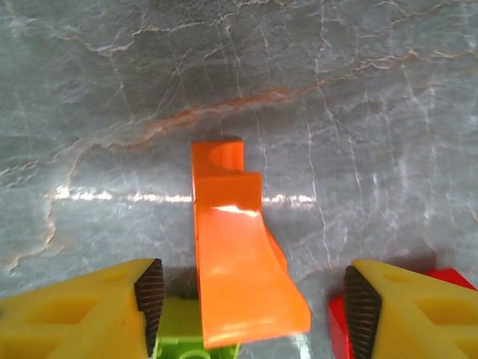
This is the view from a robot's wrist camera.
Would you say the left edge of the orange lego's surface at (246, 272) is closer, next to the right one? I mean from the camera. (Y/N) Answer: Y
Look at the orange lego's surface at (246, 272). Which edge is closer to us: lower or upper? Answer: The upper edge
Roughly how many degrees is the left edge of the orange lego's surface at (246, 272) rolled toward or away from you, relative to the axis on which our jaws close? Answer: Toward me by 13 deg
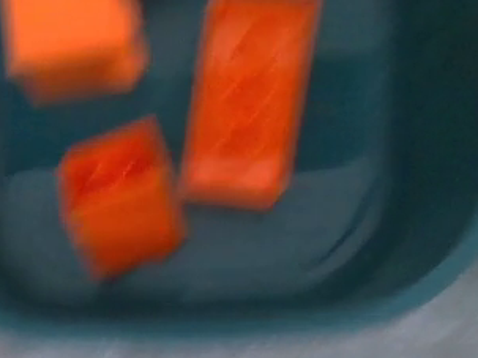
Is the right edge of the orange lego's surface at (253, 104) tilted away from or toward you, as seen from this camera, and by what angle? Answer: Away from me by 4 deg
